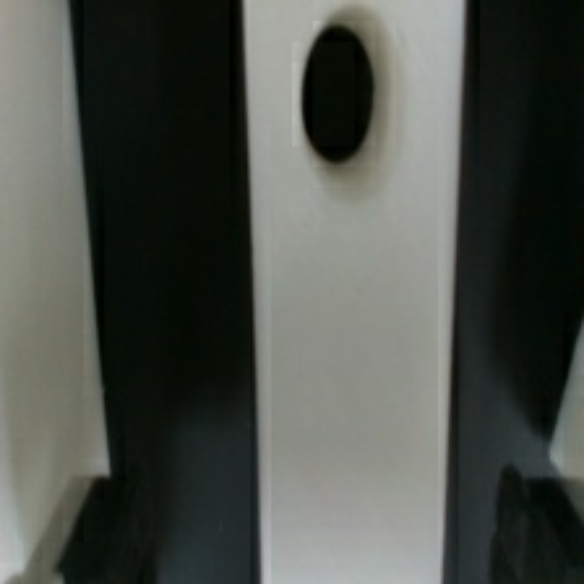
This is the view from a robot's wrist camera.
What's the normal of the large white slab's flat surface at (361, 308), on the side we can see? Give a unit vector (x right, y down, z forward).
x=-0.02, y=0.26, z=-0.97
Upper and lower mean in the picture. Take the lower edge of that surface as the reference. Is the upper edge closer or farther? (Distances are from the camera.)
Closer
